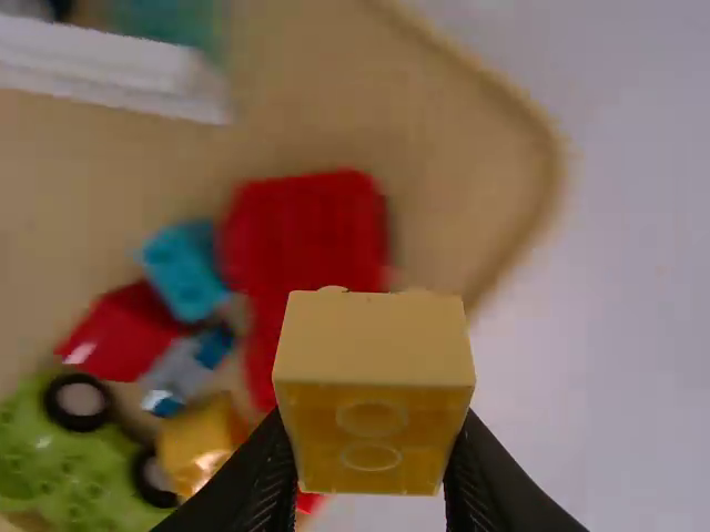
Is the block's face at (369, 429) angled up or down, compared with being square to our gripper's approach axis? down
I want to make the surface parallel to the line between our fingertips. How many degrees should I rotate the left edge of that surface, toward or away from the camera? turn it toward the camera by 2°
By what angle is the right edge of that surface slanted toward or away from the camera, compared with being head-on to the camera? toward by 4°
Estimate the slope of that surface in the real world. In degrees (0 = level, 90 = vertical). 28°
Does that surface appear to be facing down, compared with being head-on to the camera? yes
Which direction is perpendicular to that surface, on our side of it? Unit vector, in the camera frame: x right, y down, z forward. [-0.05, 0.65, -0.76]
